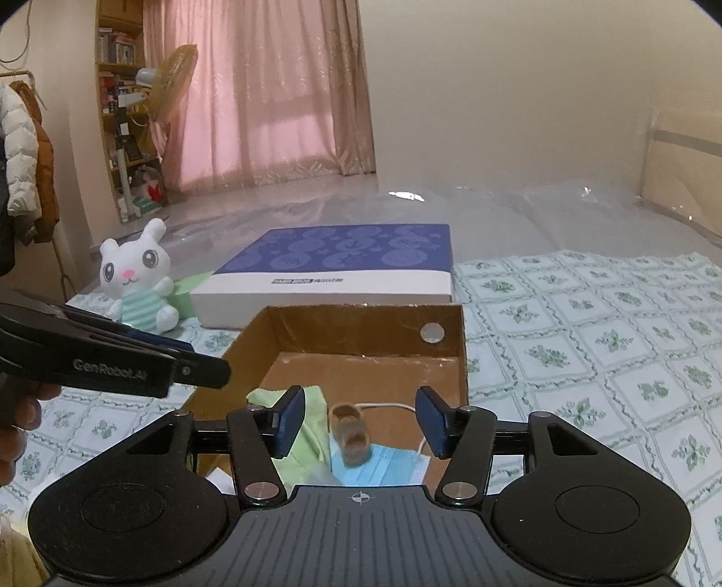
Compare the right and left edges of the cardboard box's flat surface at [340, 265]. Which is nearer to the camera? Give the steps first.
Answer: Normal (right, down, forward): (-0.11, -0.88, -0.46)
Result: The right edge
